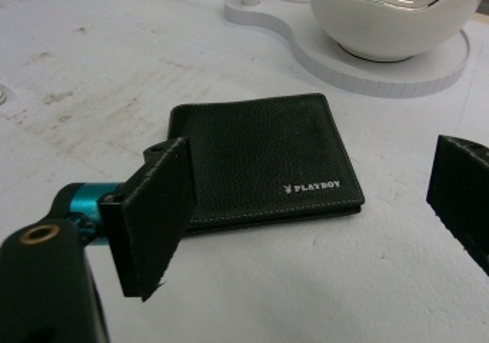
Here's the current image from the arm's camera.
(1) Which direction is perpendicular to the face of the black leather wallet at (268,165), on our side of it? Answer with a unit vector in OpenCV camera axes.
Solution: x=-0.09, y=-0.62, z=-0.78
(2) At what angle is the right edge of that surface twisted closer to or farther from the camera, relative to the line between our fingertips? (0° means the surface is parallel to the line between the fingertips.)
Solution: 0 deg
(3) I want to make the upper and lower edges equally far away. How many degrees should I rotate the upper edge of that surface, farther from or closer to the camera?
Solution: Turn it 40 deg closer to the camera
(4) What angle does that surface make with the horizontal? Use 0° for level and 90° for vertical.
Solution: 1 deg
